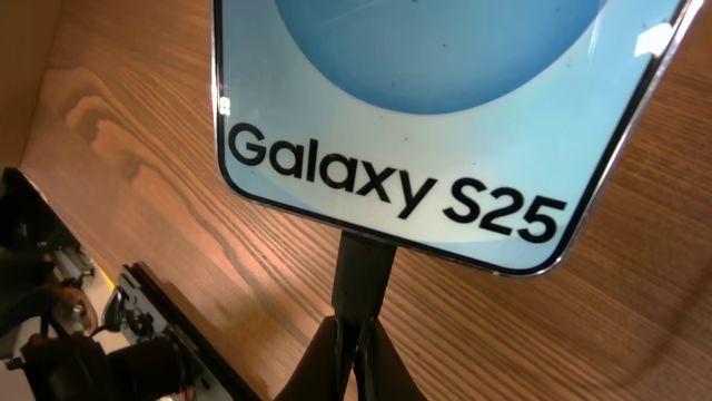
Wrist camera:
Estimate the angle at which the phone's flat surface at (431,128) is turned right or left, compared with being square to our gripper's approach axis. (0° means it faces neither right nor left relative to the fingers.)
16 deg left
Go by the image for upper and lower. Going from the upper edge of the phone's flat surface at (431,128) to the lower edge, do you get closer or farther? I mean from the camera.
farther
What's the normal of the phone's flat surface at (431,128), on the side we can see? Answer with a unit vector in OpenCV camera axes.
(-0.28, 0.37, -0.89)
